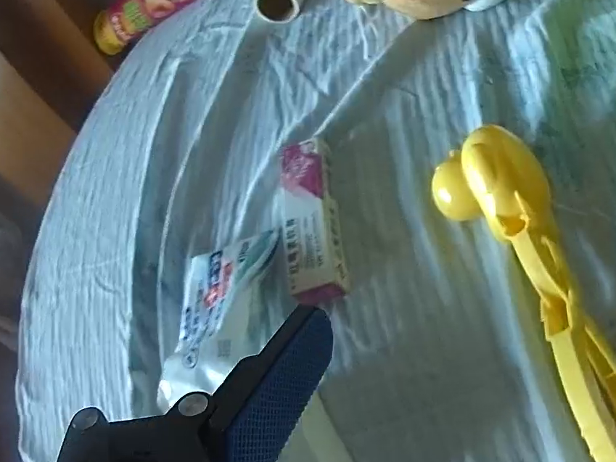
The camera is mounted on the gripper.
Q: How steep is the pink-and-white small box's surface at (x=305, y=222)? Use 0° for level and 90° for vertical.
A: 1 degree
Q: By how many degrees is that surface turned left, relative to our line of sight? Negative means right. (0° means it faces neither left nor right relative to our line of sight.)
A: 33
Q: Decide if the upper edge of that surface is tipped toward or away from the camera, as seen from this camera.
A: away
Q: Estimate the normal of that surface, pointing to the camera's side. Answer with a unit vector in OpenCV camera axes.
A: (-0.49, -0.41, -0.77)
